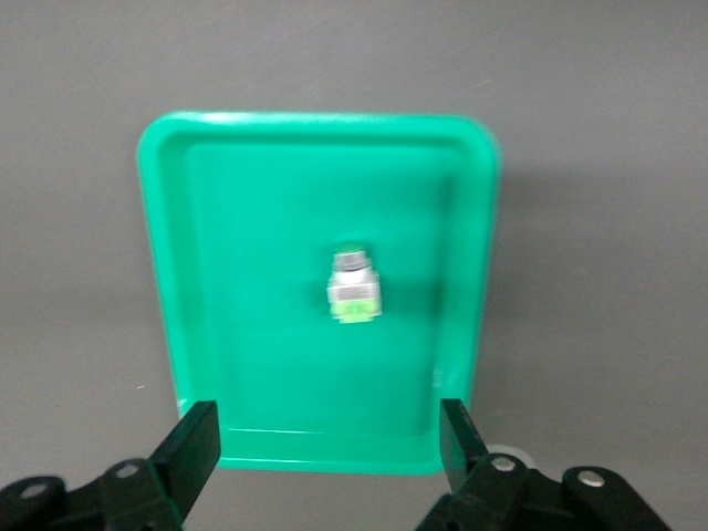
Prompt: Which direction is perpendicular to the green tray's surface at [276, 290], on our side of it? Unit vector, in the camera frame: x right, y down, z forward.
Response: x=-0.03, y=0.35, z=-0.94

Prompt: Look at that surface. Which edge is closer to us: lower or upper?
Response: upper

